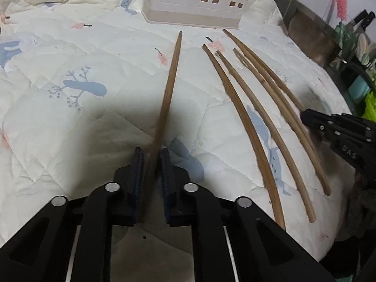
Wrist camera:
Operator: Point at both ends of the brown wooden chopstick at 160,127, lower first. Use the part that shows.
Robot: 138,222 and 180,31
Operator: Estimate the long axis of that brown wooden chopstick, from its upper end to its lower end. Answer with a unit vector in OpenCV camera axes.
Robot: [-0.10, 0.87, -0.48]
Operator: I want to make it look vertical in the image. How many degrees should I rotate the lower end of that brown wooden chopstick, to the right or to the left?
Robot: Turn it right by 13 deg
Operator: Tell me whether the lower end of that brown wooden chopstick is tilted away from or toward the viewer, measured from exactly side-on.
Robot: Toward
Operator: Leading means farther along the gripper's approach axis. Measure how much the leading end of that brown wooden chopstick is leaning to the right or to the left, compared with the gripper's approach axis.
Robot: Right by 16 deg
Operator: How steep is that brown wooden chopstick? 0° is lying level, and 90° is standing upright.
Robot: 0 deg
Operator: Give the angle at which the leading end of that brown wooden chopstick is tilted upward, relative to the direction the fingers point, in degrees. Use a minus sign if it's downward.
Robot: 37
